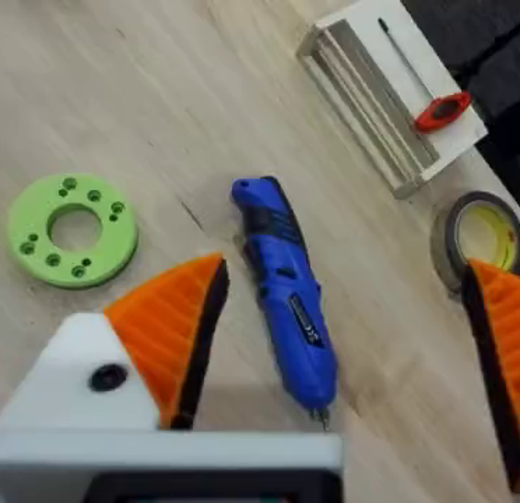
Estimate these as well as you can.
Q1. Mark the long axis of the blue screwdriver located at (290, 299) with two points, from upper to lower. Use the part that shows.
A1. (259, 174) and (322, 430)

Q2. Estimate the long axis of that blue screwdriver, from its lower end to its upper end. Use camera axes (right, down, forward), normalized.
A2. [-0.23, -0.96, 0.19]

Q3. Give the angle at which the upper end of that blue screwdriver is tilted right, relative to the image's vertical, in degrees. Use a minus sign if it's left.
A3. -14

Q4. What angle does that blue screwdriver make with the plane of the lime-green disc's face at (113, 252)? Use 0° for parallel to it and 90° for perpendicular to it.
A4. 2 deg

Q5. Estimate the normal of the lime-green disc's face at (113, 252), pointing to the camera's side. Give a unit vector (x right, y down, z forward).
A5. [0.27, -0.21, -0.94]

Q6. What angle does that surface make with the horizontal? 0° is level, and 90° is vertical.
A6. 1 deg

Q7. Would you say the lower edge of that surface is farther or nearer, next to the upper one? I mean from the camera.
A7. Nearer

